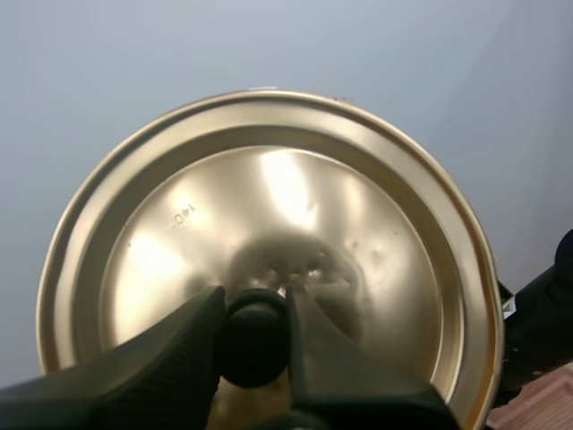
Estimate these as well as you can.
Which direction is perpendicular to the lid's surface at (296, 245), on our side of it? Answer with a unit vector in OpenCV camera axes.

x=-0.07, y=-0.01, z=-1.00

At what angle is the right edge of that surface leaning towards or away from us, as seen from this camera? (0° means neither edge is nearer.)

2 degrees towards us

